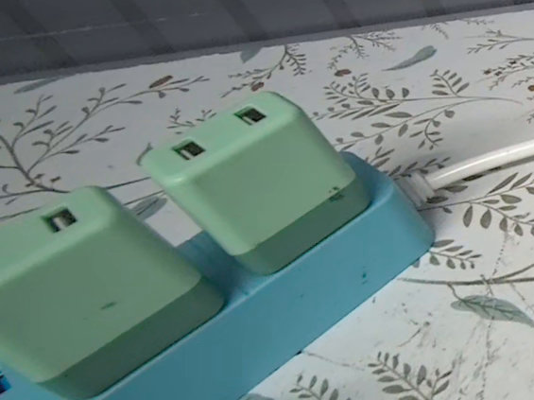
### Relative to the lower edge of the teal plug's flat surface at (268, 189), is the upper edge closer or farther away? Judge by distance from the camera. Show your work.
Normal (right, down, forward): x=0.27, y=0.35, z=-0.90
Result: closer

